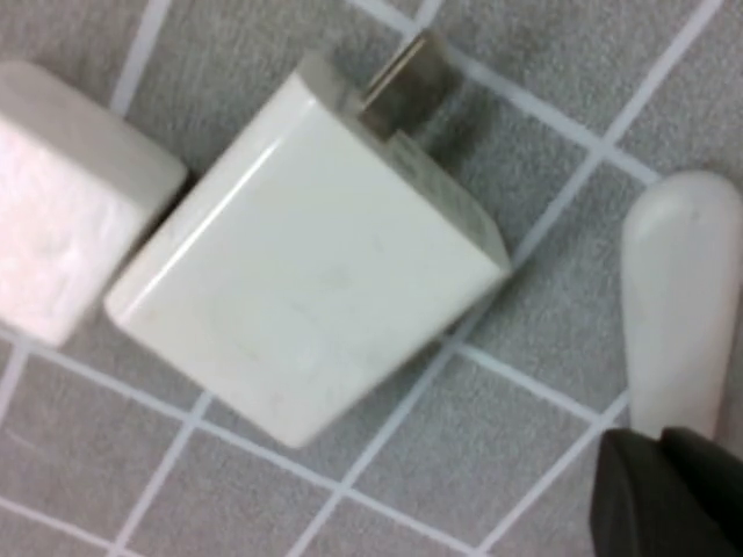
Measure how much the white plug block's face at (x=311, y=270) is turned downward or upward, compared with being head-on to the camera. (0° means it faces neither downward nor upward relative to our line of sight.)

down by 26 degrees

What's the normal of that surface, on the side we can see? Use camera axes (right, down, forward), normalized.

[-0.04, 0.44, -0.90]

